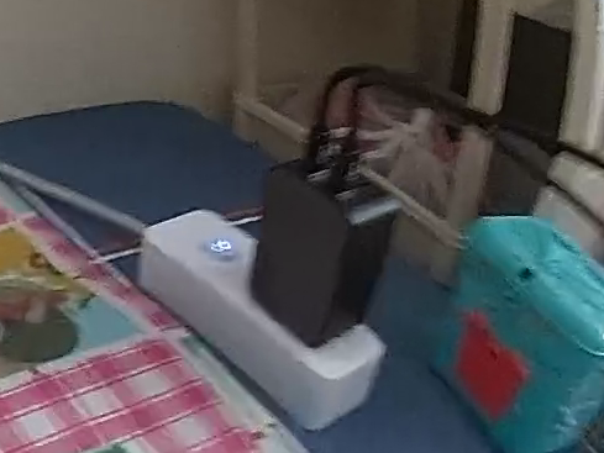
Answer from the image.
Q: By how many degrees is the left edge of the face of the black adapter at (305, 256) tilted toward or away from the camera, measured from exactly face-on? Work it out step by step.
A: Normal (right, down, forward): [-0.55, 0.27, -0.79]
Result: 35 degrees away
